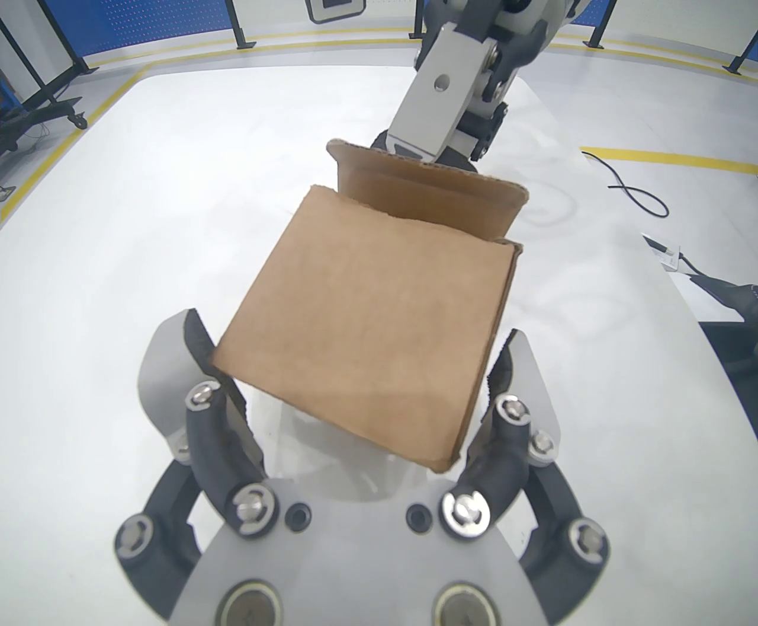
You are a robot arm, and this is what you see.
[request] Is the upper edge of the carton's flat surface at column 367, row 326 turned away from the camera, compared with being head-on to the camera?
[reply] yes
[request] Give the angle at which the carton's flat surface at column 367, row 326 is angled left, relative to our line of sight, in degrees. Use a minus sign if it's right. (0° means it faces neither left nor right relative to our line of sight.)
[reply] -2
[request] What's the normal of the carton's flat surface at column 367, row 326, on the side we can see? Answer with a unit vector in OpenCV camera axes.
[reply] (0.06, -0.48, -0.87)
